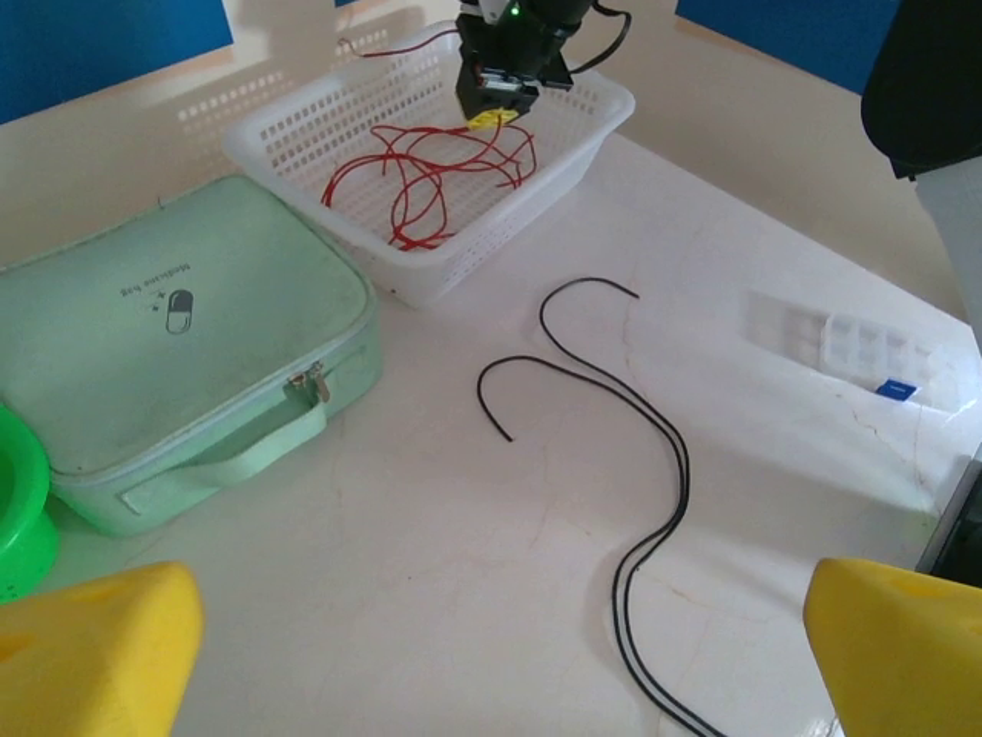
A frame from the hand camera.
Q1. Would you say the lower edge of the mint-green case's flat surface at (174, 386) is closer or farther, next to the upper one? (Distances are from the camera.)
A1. closer

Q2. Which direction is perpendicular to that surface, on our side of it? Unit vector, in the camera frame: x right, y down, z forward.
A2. x=0.07, y=-0.57, z=-0.82

